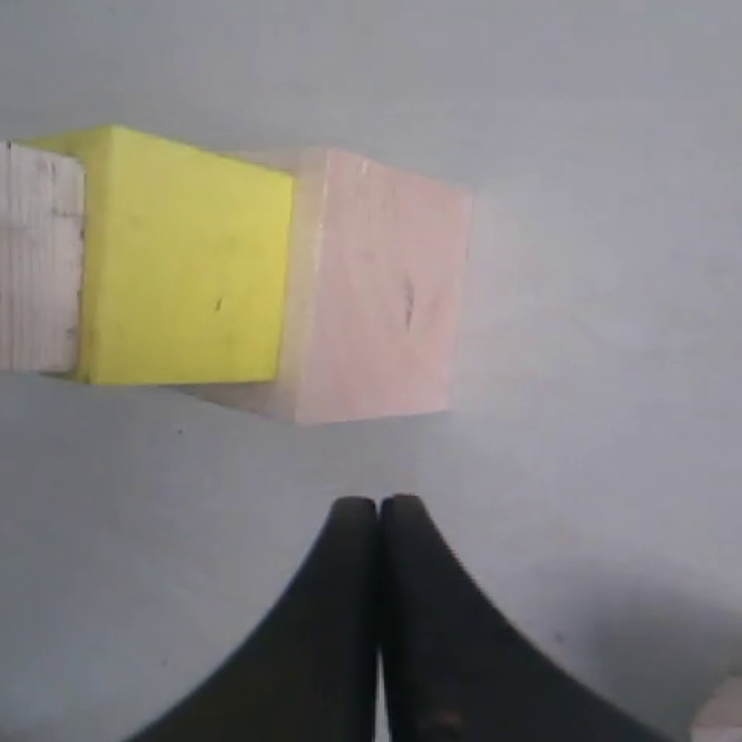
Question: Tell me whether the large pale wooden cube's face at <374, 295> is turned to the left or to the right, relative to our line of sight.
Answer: Right.

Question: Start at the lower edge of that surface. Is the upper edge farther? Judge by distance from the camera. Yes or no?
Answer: No.

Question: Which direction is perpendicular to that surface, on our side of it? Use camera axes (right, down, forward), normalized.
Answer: [0.77, 0.16, -0.62]

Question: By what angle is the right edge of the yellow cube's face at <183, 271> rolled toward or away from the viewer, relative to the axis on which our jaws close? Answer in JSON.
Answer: {"direction": "away", "degrees": 48}

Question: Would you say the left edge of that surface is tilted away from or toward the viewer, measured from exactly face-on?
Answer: Toward.

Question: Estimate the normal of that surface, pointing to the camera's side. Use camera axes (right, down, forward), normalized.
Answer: [0.76, 0.17, -0.63]

